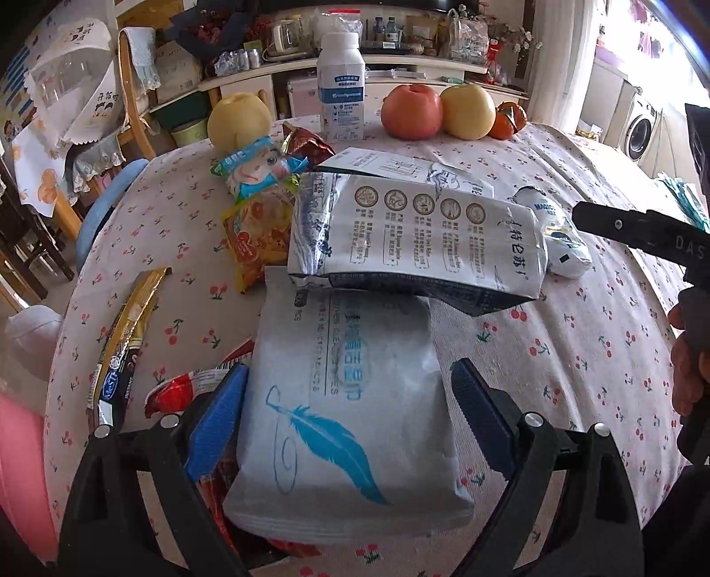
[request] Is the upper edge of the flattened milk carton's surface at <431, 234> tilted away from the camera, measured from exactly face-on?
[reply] Yes
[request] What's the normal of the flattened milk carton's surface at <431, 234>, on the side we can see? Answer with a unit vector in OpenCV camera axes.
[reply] x=0.01, y=-0.22, z=-0.98
